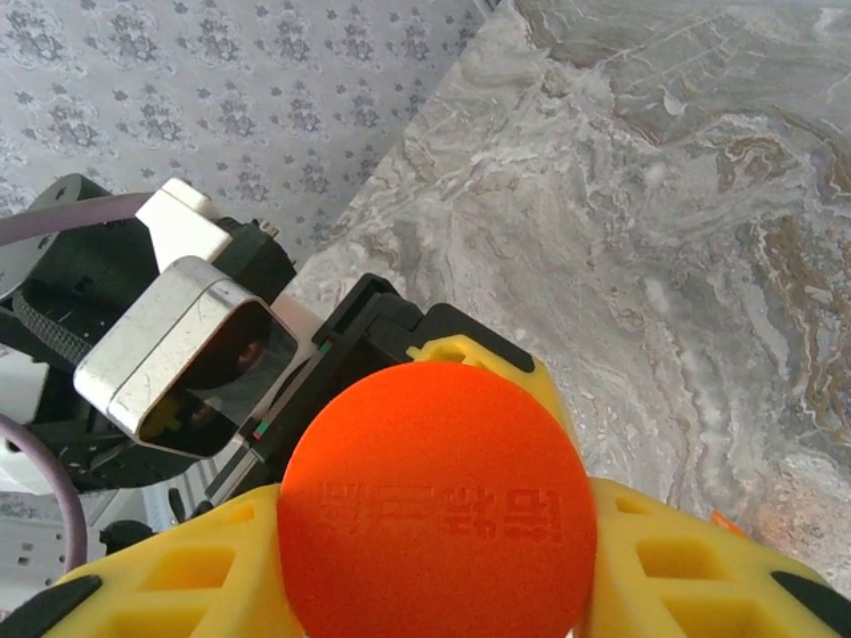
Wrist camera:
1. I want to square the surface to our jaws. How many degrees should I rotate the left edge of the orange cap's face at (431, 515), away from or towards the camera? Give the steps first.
Normal (right, down, forward): x=-0.05, y=-0.34, z=-0.94
Line between the fingertips: x=1.00, y=-0.02, z=-0.01
Result: turn it 2° towards the camera
